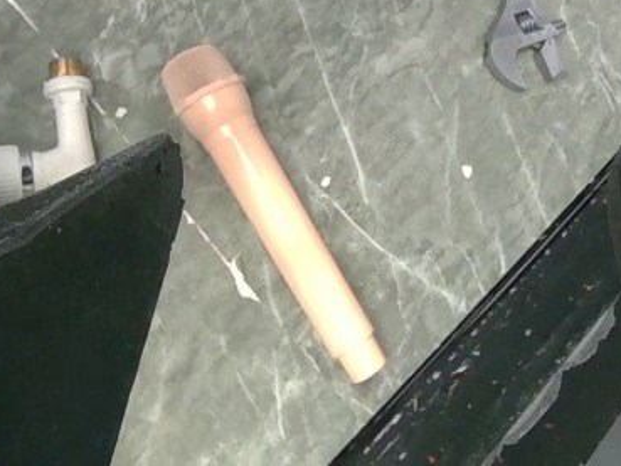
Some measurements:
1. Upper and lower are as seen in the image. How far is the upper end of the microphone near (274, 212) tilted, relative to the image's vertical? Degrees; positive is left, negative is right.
31
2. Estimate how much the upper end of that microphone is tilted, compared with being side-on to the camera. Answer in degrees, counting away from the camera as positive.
0
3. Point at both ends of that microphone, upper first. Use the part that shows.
(180, 54) and (372, 373)
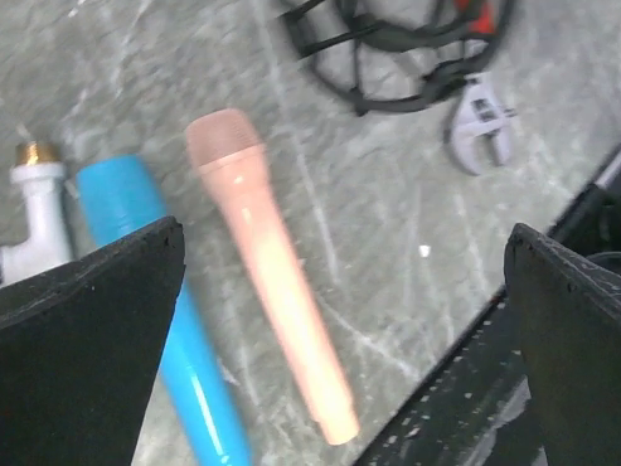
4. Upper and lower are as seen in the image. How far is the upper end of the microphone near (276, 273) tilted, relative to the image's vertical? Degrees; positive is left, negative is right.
22
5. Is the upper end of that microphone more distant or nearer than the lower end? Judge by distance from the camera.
Nearer
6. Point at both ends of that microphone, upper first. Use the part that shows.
(210, 114) and (346, 442)
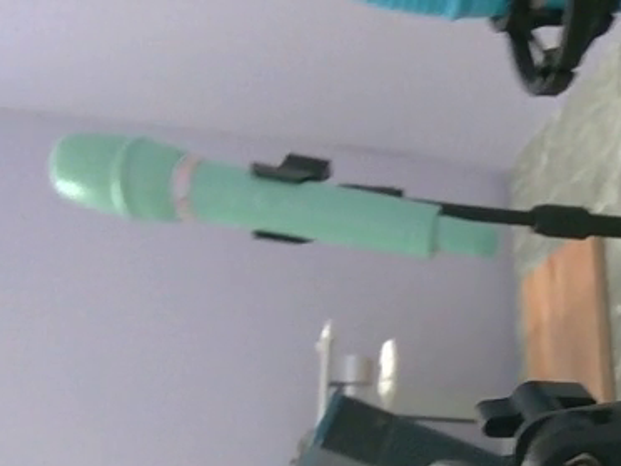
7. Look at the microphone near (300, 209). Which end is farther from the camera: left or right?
The left end
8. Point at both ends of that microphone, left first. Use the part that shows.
(49, 164) and (498, 244)
